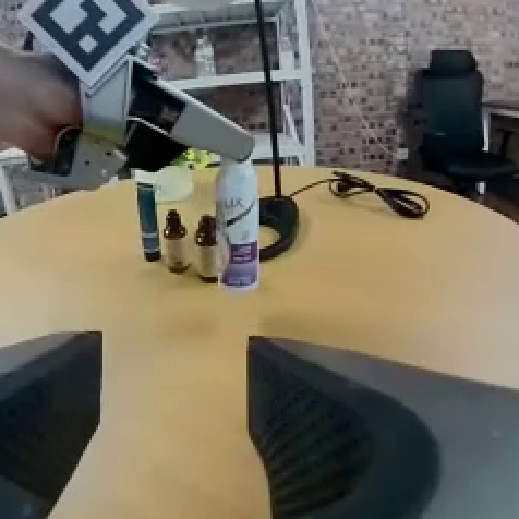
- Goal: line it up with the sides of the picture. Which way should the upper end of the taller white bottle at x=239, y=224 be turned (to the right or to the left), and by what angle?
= Turn it to the right by 3 degrees.
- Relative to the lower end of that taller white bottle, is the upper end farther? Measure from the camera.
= No.
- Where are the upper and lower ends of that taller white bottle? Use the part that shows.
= x=234, y=159 and x=242, y=290
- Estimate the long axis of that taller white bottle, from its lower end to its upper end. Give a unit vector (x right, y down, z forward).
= x=-0.03, y=-0.92, z=-0.38
